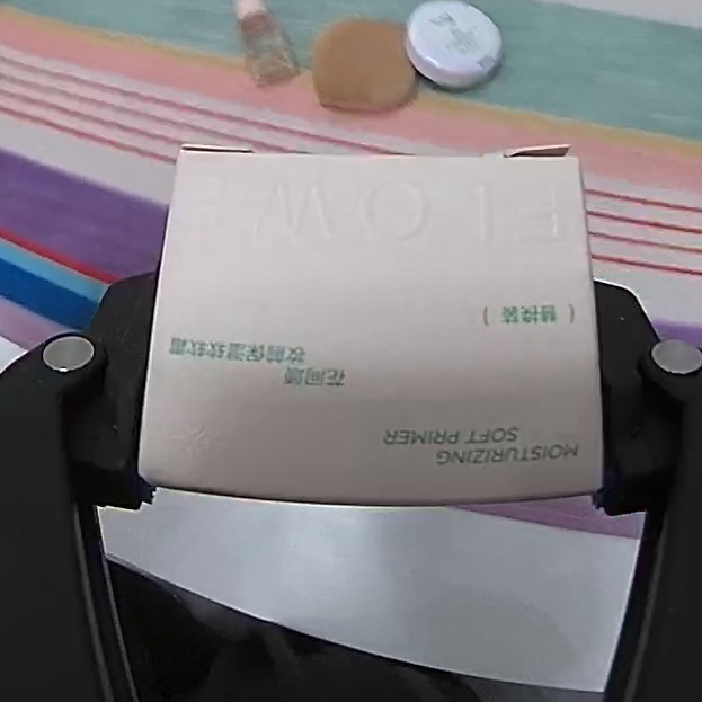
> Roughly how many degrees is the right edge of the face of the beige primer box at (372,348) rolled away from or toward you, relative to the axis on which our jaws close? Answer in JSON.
{"direction": "toward", "degrees": 3}
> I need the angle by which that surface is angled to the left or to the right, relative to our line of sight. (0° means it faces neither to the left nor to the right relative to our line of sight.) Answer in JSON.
{"direction": "left", "degrees": 2}
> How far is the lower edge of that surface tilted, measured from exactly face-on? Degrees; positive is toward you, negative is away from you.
8
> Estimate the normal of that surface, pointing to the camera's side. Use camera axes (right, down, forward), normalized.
[-0.06, -0.14, -0.99]
